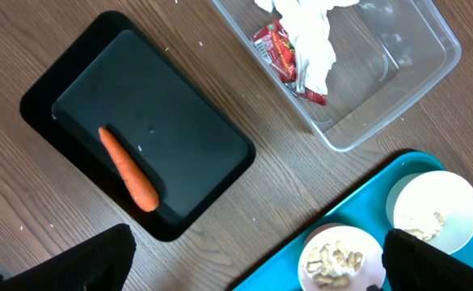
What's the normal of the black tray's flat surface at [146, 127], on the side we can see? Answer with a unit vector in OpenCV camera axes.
(-0.05, 0.09, -0.99)

